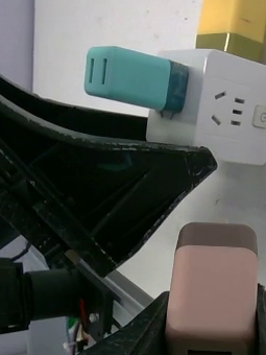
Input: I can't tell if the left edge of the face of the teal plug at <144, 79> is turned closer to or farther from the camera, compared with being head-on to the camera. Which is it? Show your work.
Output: Normal (right, down, forward): x=0.24, y=0.17, z=-0.96
Result: Closer
